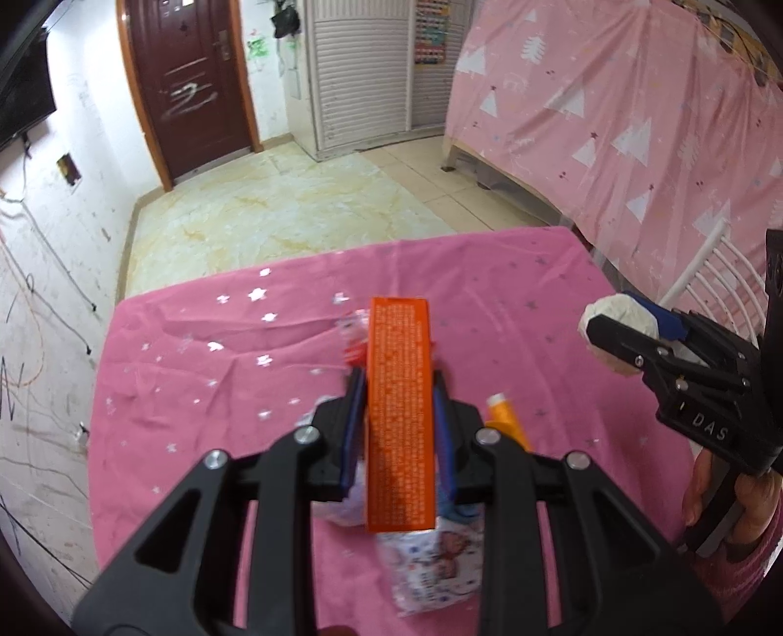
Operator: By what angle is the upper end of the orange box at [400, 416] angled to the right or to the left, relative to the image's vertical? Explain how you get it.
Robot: Ends: upper [402, 297]; lower [397, 533]
Result: 1° right
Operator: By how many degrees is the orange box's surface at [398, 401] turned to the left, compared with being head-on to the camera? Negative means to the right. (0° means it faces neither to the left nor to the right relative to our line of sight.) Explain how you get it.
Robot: Normal (right, down, forward): x=0.02, y=-0.42, z=-0.91
Result: -2
